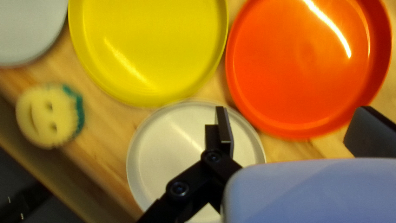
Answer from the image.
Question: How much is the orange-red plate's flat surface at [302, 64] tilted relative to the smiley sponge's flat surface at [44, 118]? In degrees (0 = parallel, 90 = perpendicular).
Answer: 1°

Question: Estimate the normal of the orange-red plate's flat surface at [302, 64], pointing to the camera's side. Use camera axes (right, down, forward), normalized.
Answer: x=-0.05, y=0.19, z=-0.98

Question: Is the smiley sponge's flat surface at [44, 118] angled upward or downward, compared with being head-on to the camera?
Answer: downward

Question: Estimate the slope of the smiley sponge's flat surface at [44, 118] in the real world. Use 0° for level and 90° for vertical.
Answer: 2°

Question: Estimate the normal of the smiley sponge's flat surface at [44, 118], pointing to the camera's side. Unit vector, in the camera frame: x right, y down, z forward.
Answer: x=-0.03, y=0.18, z=-0.98

